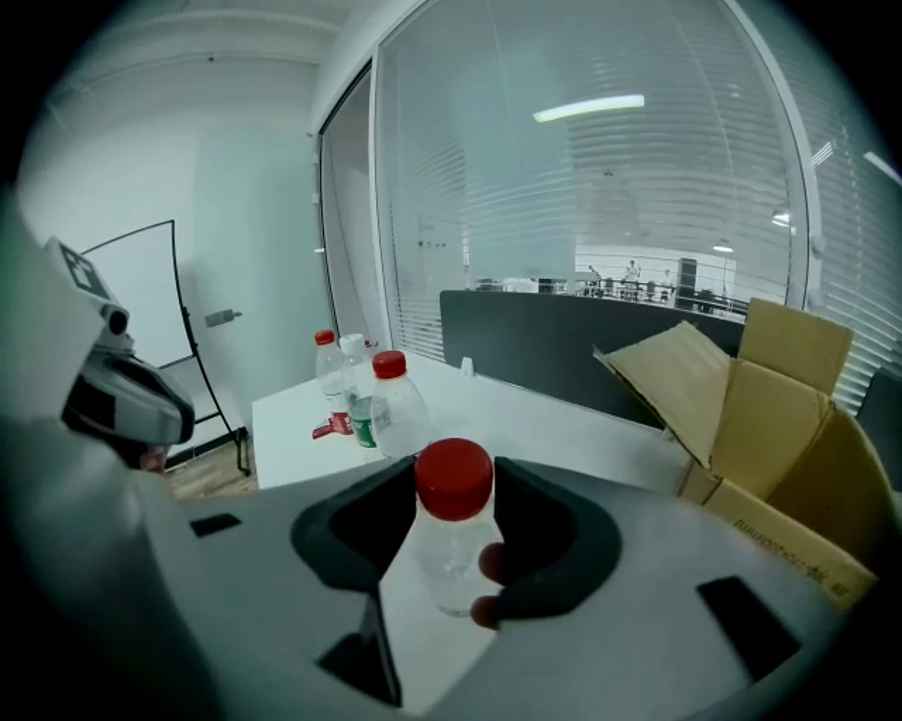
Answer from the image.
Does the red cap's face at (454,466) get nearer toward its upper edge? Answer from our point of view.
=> No.
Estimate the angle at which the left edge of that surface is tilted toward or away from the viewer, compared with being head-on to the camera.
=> Away from the viewer by 3 degrees.
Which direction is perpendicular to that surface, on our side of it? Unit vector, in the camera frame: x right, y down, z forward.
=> (-0.05, -0.89, -0.46)
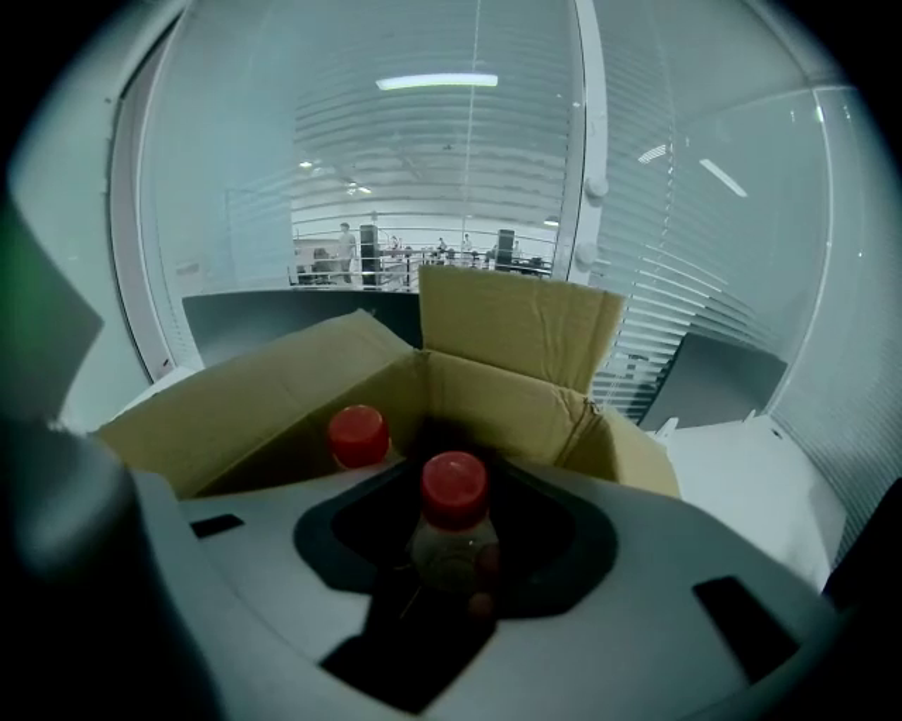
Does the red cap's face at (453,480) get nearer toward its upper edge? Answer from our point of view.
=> No.
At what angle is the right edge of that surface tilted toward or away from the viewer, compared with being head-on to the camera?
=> Away from the viewer by 3 degrees.
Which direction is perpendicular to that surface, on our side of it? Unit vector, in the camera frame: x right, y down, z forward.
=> (0.05, -0.77, -0.63)
